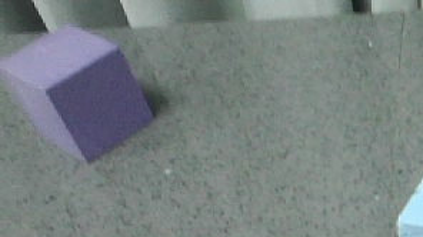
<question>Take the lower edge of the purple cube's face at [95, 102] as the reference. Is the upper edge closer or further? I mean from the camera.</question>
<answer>Closer.</answer>
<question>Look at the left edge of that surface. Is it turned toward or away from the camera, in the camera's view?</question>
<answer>Toward.</answer>
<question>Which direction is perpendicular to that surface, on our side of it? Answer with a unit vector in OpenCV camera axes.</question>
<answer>[0.62, 0.26, -0.74]</answer>
